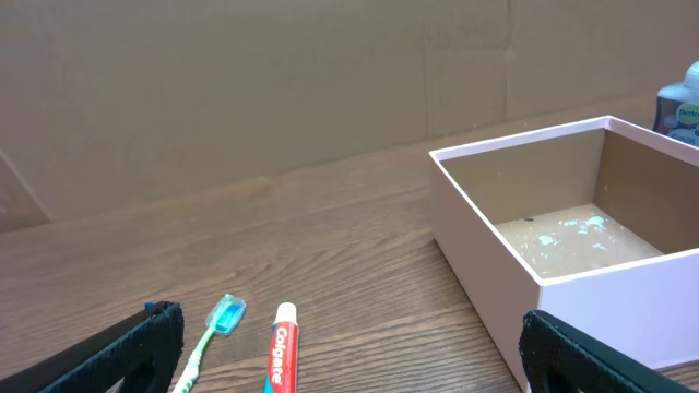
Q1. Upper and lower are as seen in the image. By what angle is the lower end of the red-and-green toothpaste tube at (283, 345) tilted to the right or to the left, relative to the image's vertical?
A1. 6° to the left.

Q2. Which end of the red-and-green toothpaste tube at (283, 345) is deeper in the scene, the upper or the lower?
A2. The upper end.

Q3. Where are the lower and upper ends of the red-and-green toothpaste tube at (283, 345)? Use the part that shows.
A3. (279, 392) and (288, 302)

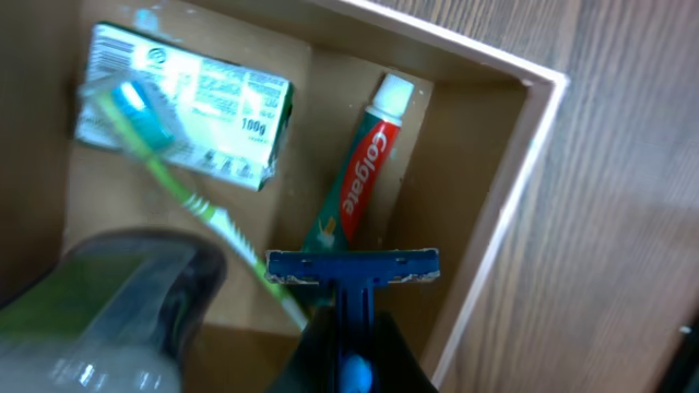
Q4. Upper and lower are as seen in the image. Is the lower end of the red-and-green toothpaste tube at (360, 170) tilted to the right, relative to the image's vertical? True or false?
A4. False.

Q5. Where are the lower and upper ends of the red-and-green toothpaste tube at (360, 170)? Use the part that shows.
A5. (320, 258) and (402, 78)

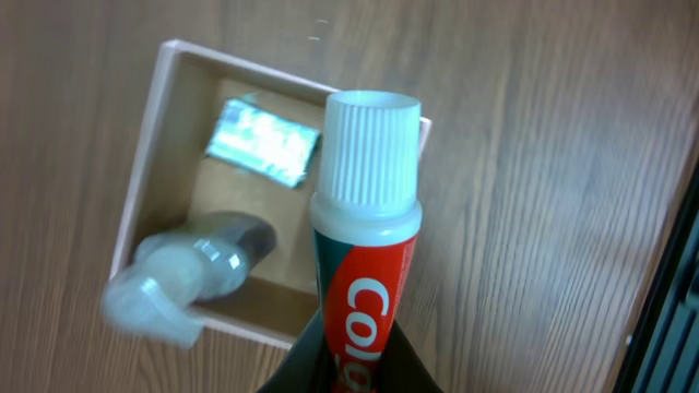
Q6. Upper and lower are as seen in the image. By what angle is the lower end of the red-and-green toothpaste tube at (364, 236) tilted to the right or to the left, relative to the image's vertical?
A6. 6° to the left.

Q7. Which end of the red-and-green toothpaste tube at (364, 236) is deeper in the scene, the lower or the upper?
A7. The lower end.

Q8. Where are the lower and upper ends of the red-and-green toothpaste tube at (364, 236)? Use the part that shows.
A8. (348, 392) and (378, 91)

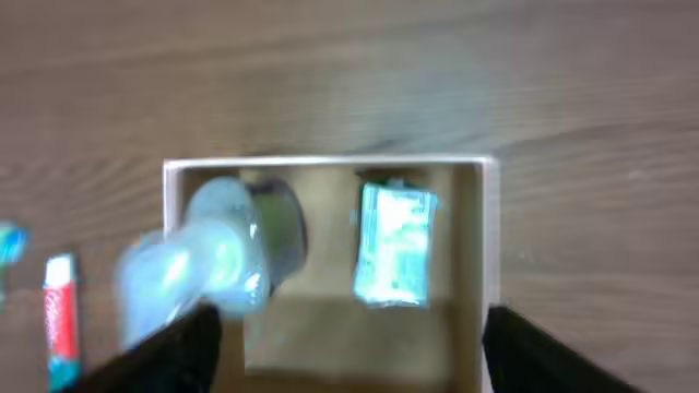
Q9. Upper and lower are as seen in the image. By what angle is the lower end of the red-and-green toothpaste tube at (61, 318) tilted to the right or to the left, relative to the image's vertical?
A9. 3° to the right.

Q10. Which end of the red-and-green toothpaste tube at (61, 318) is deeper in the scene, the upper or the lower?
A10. The lower end.

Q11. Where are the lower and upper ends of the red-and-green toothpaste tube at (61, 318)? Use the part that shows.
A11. (64, 387) and (58, 255)

